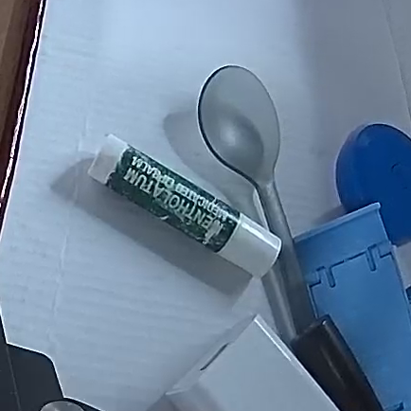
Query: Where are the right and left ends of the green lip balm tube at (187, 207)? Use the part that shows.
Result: (275, 263) and (97, 151)
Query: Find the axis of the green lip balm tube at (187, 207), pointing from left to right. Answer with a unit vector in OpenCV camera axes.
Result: (0.84, 0.51, 0.19)
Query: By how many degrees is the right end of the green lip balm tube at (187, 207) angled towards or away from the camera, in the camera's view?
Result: Away by 10 deg
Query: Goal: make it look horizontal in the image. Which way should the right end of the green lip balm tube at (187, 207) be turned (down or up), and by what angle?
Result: Turn it up by 32 deg
